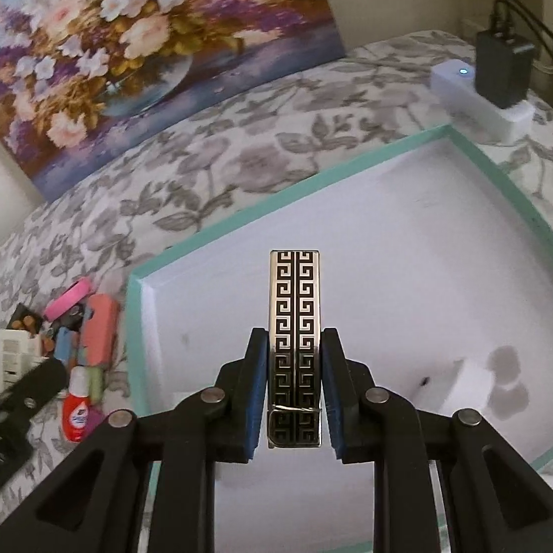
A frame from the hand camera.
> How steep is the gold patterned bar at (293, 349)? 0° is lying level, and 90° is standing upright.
8°
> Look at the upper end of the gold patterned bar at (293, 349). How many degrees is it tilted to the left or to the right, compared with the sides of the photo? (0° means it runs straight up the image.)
to the right by 1°
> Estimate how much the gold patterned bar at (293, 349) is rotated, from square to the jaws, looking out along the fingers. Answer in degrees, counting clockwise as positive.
1
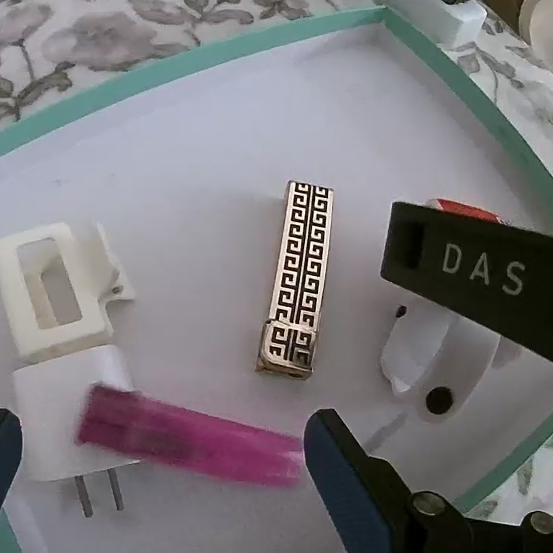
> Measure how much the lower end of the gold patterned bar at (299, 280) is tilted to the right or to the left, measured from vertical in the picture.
to the left by 10°
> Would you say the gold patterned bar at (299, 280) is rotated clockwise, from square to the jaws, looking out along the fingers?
yes
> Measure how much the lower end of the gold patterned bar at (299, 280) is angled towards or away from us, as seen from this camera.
towards us by 25°
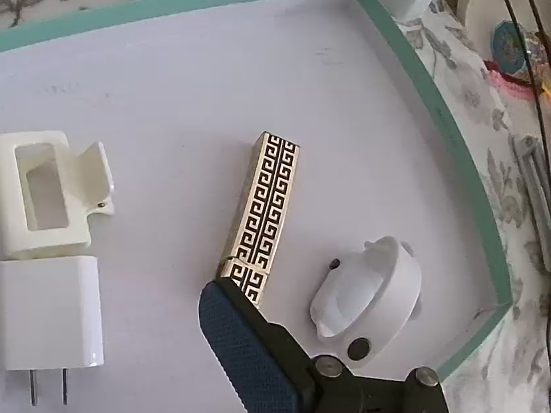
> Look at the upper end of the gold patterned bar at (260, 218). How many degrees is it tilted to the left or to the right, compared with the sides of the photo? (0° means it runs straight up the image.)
to the right by 16°
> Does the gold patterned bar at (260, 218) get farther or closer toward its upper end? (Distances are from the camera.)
farther
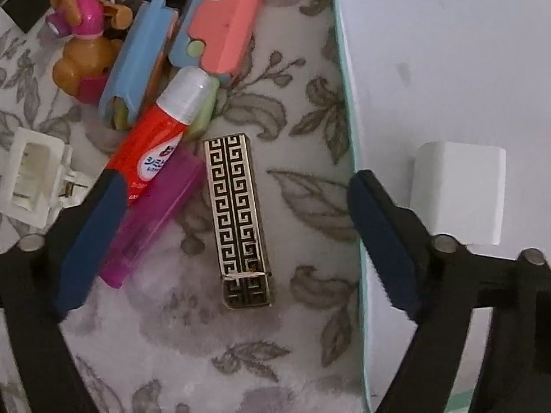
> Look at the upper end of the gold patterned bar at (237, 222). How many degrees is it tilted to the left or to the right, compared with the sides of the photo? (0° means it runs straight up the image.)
to the left by 9°
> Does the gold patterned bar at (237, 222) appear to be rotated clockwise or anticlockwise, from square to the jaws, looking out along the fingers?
anticlockwise
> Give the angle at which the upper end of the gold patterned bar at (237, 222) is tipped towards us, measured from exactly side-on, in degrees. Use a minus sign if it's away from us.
-6
